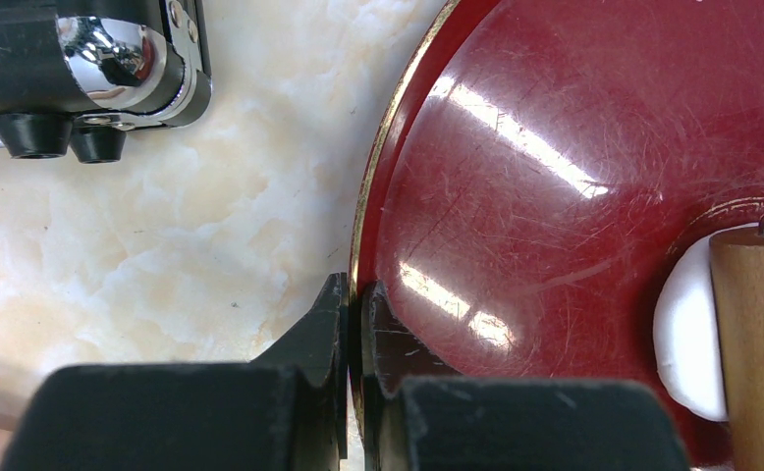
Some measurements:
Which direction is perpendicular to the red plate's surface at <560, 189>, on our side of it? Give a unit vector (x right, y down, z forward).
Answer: [0.12, 0.16, -0.98]
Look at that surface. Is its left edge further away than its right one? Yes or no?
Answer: No.
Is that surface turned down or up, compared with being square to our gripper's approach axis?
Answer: Up.
